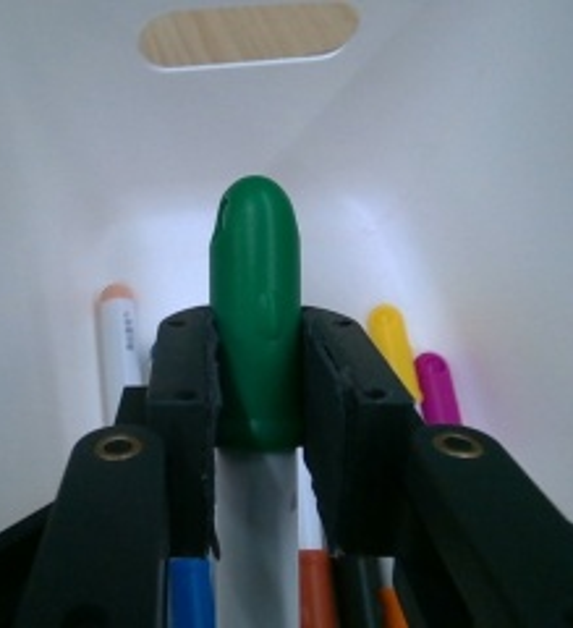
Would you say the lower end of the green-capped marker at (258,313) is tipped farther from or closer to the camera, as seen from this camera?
closer
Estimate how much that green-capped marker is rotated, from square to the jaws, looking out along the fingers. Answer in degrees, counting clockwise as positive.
1
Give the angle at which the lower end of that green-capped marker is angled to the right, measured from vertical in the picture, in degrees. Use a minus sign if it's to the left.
0
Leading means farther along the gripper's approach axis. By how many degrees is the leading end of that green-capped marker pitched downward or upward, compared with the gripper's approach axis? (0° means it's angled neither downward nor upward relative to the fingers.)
up by 58 deg
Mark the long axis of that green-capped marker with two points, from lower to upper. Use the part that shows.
(257,451) and (258,176)
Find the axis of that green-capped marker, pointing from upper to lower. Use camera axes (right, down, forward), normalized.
x=0.01, y=0.97, z=-0.24
